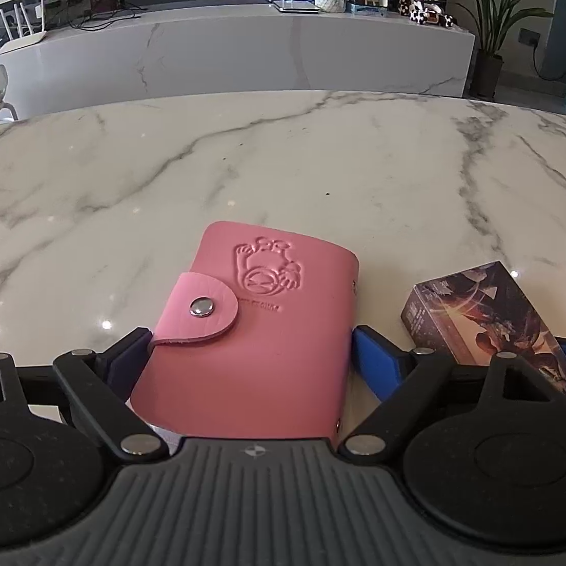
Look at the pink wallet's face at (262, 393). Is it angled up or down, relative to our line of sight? up
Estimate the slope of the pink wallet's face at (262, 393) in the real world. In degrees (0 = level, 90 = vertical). 4 degrees
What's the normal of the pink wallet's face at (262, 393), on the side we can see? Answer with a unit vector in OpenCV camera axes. (0.09, -0.69, -0.72)
